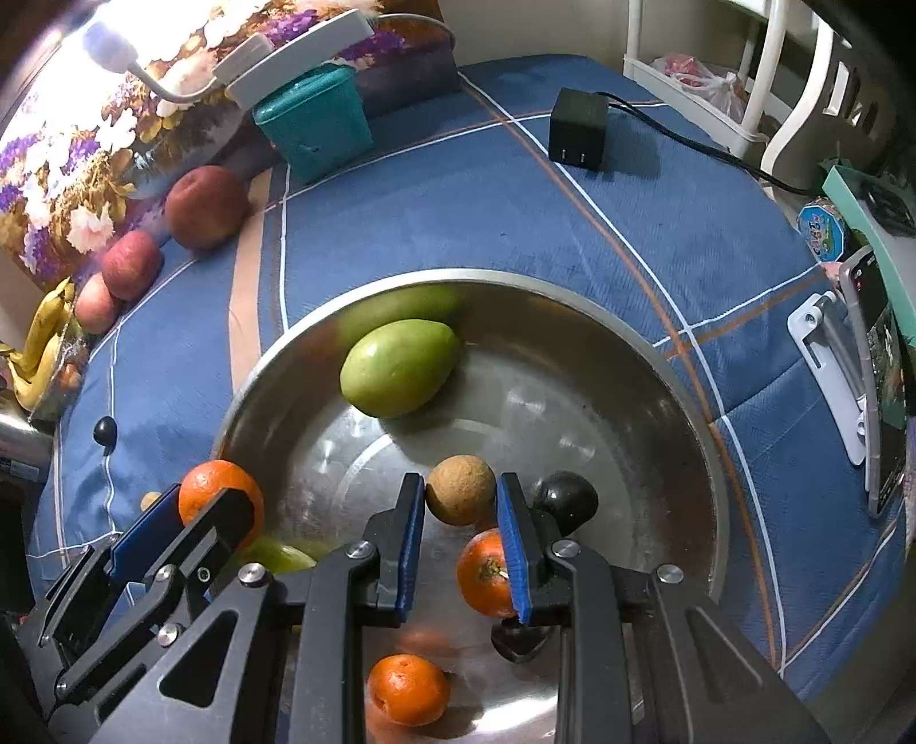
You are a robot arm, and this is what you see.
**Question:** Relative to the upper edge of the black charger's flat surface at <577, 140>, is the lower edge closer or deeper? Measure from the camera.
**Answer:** Deeper

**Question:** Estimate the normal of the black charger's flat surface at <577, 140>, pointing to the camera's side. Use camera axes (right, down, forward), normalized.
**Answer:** x=-0.30, y=0.89, z=-0.35

